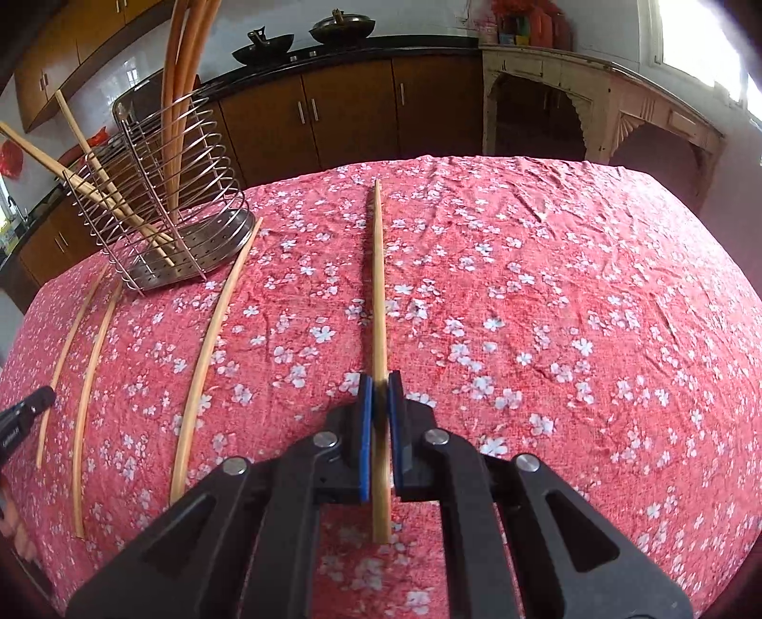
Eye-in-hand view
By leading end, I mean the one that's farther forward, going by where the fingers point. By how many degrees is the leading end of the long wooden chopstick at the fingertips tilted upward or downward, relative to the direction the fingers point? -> up by 35°
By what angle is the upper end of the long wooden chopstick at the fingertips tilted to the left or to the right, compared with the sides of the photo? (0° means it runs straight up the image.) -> left by 1°
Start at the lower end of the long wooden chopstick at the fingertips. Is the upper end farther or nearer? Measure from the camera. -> farther
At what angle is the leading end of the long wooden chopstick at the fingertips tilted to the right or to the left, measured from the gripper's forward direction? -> left by 1°
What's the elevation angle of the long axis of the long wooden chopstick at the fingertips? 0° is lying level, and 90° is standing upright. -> 0°
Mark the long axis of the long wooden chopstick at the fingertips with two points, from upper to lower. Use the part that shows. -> (x=377, y=179) and (x=382, y=543)
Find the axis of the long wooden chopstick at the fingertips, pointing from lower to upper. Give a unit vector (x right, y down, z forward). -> (-0.02, -0.77, 0.64)
